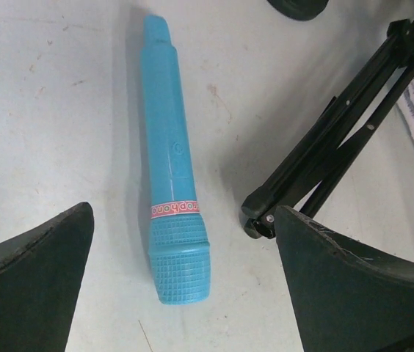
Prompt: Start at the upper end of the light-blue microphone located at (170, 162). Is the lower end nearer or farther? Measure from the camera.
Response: Nearer.

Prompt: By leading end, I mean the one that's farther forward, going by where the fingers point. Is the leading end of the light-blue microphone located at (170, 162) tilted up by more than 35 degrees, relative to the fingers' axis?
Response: No.

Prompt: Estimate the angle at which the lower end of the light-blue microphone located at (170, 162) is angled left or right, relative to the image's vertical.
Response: Right by 6 degrees.

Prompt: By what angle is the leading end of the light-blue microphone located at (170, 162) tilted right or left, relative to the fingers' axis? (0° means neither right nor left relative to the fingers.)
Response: Left by 7 degrees.

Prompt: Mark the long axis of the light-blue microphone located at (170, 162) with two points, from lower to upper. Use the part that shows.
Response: (185, 304) and (154, 14)

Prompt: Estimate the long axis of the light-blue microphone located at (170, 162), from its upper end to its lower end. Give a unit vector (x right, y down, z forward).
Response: x=0.13, y=0.96, z=-0.24

